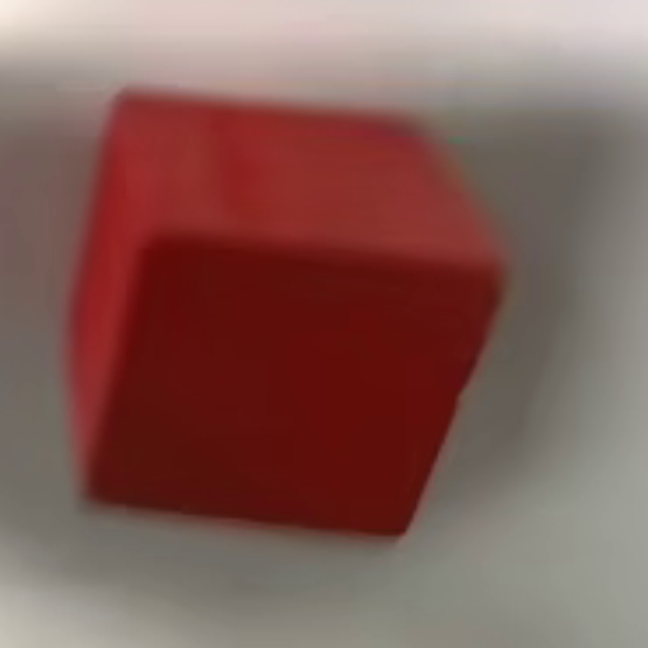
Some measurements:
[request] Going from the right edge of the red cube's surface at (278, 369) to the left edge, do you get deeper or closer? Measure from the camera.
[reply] Closer
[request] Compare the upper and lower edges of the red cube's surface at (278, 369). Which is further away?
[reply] Lower
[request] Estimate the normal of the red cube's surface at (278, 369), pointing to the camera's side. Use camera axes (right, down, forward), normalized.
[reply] [0.20, 0.53, -0.82]
